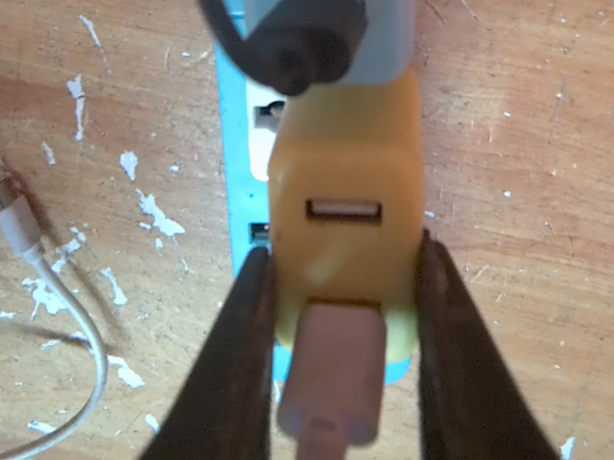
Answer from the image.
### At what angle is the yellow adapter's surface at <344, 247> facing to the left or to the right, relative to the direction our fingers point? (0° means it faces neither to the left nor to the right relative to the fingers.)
5 degrees to the left

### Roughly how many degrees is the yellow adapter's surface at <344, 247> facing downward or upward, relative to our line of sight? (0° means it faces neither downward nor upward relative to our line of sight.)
34 degrees downward

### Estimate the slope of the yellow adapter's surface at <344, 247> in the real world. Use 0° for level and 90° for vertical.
6 degrees

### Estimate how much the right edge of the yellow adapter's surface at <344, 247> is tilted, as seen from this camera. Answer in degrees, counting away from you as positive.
-6

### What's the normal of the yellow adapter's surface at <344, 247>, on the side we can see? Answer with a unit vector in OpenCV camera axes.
[-0.15, 0.53, -0.83]

